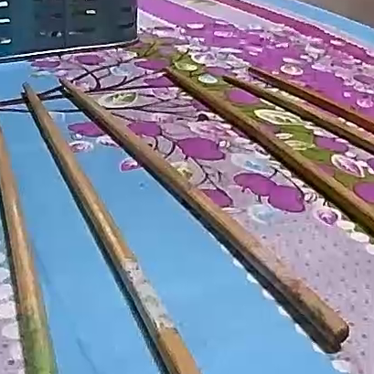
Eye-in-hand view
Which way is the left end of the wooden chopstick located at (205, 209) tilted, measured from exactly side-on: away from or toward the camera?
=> Away.
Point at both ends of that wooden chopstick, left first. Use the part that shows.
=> (59, 81) and (342, 345)
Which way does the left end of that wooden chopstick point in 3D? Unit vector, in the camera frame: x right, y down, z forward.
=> (-0.50, -0.45, 0.74)
